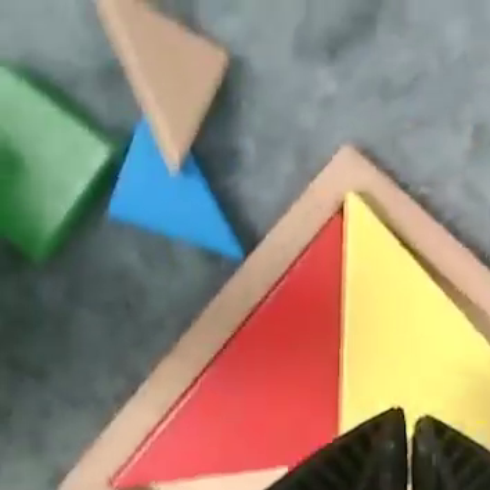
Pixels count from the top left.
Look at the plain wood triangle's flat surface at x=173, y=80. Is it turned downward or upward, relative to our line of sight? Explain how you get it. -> Normal (right, down, forward): x=0.02, y=-0.08, z=-1.00
Result: Up.
